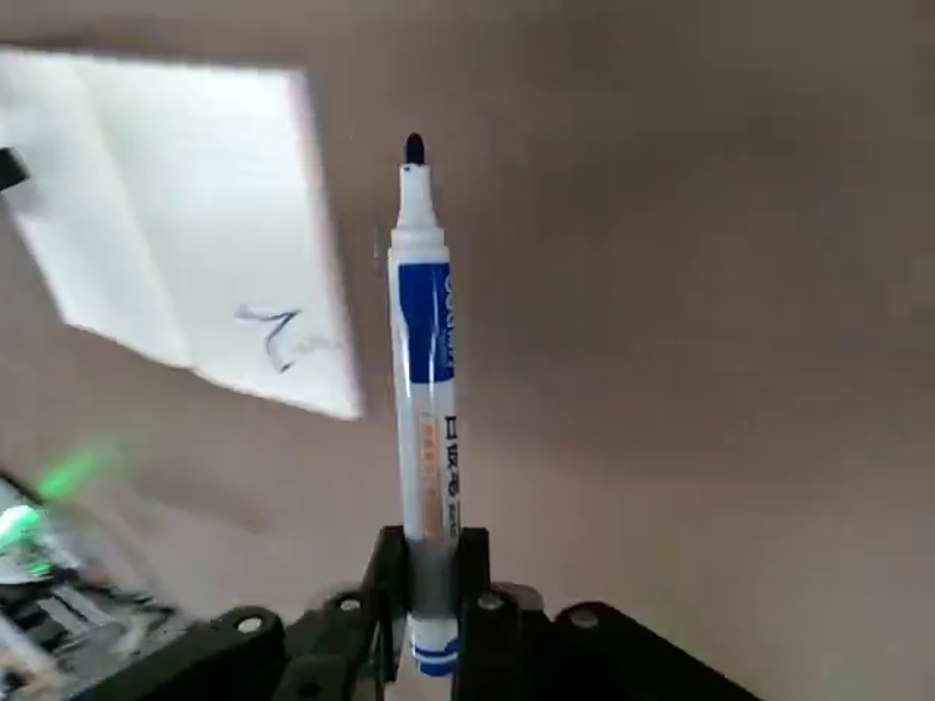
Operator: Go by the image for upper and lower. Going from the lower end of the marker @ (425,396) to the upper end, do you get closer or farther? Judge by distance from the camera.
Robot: Closer
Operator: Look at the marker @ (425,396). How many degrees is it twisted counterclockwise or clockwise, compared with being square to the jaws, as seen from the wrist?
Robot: 1° counterclockwise
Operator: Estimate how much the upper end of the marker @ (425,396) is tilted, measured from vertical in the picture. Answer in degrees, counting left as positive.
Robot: 2
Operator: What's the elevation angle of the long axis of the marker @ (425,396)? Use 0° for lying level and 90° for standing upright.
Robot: 24°
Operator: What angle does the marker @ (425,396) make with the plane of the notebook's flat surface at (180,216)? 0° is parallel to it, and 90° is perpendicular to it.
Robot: 24°
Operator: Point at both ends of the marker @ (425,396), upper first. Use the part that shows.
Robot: (415,133) and (436,676)
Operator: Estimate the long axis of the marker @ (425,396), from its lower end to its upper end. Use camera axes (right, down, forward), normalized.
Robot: x=-0.02, y=-0.98, z=-0.17
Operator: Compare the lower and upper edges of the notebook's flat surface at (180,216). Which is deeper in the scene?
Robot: The lower edge
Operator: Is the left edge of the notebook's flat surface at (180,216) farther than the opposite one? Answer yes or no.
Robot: Yes
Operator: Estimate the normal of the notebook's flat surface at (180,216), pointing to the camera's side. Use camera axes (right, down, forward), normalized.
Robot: x=-0.42, y=0.54, z=-0.73
